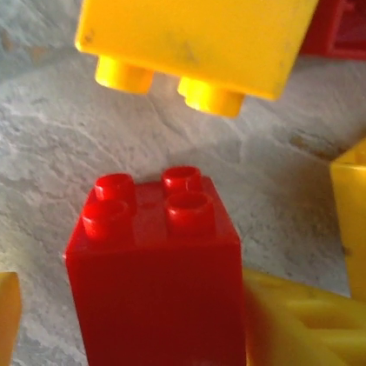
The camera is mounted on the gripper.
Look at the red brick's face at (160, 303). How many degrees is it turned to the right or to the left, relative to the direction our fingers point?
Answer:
3° to the left
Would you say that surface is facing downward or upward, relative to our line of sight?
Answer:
downward
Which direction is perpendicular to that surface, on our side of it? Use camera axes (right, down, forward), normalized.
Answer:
x=0.12, y=0.42, z=-0.90
